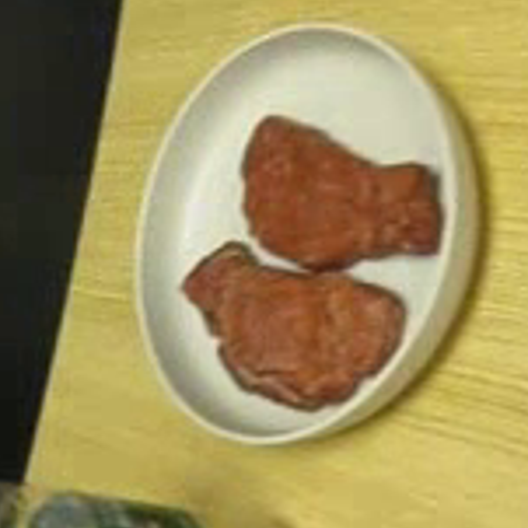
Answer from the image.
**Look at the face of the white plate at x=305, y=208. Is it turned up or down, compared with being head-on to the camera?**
up

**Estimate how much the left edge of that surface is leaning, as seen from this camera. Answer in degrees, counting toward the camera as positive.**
-47

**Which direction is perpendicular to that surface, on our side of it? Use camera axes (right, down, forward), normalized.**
[-0.74, -0.19, -0.64]

